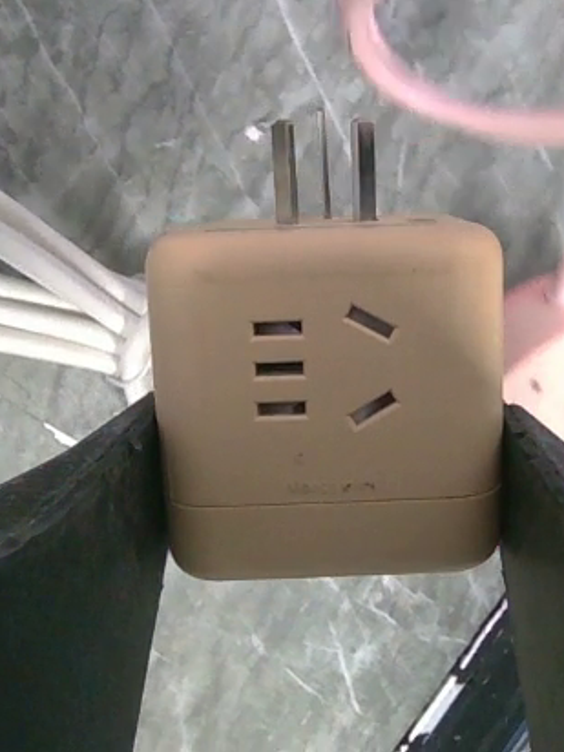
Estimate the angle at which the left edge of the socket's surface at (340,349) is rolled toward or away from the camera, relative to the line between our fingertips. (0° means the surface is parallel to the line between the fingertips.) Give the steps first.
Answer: Normal (right, down, forward): (-0.07, 0.22, -0.97)
Line between the fingertips: (0.99, 0.01, -0.12)
Result: 3 deg toward
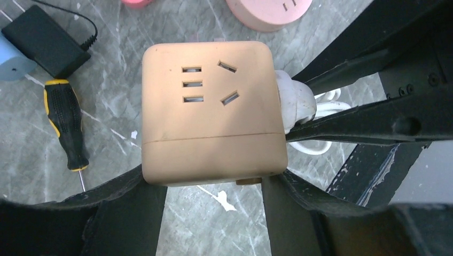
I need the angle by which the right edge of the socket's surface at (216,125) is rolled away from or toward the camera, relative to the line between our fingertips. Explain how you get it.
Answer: Normal (right, down, forward): (0.10, -0.24, -0.97)
Line between the fingertips: (1.00, 0.01, 0.00)
Result: 6 deg away
